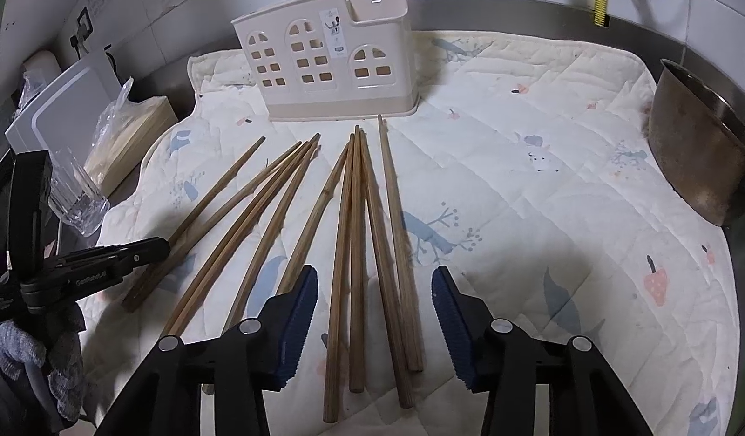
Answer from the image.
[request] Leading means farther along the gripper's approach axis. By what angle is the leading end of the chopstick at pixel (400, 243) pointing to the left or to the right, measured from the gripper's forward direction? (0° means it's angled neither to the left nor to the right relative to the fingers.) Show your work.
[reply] Ends: upper (380, 114); lower (416, 372)
Axis, lower to upper (right, down, forward): x=-0.05, y=-0.75, z=0.66
Fingers: x=0.00, y=-0.31, z=0.95
Result: 3 degrees left
